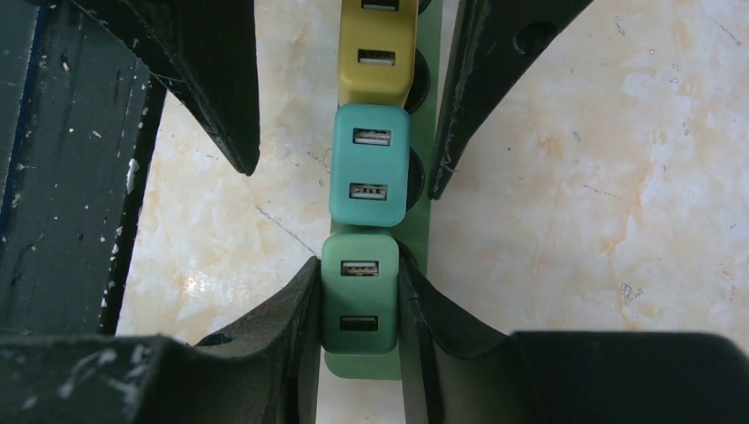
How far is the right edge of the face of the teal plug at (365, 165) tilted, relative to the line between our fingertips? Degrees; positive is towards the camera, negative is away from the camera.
-2

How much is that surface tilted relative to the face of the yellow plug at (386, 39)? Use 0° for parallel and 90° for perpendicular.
2°

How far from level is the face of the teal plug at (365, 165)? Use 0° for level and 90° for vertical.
4°

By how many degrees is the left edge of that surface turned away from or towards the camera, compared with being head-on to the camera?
1° towards the camera

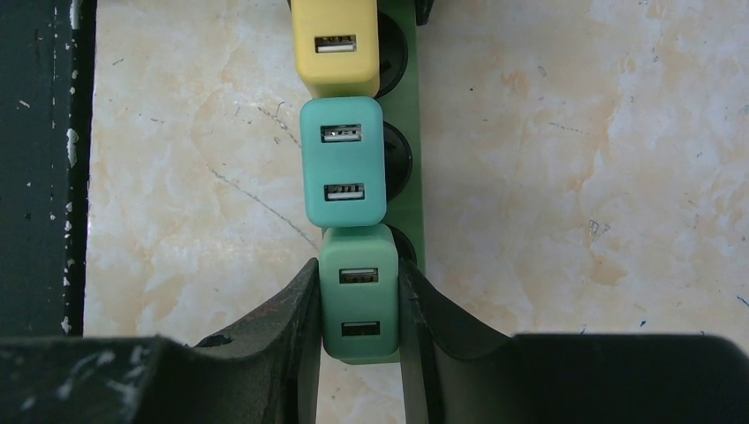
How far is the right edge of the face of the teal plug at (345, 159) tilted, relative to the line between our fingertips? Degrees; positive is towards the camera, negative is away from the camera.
0

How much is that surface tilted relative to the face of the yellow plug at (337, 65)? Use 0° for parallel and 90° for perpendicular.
0°

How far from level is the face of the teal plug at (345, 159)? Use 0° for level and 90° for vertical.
1°

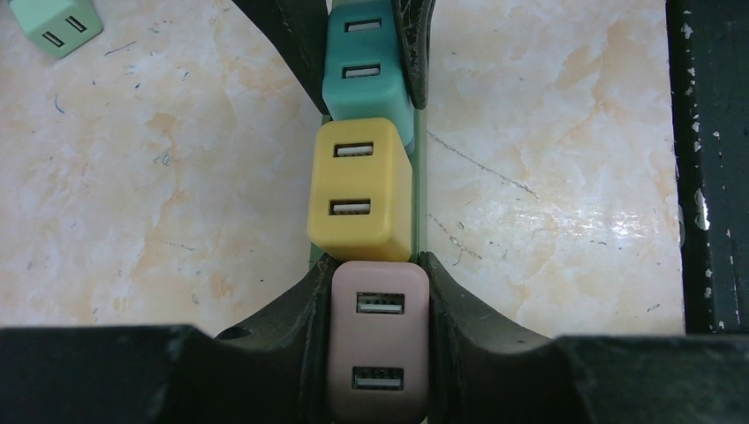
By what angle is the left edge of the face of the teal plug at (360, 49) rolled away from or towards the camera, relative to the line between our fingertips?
8° away from the camera

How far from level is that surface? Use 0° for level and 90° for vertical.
3°

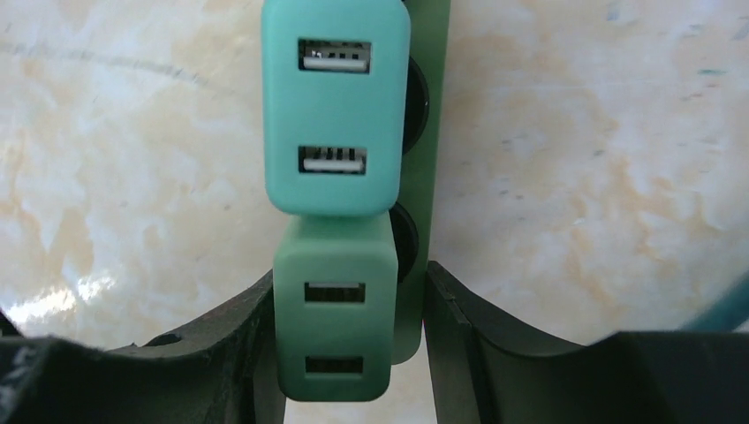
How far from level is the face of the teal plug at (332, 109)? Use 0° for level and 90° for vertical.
3°

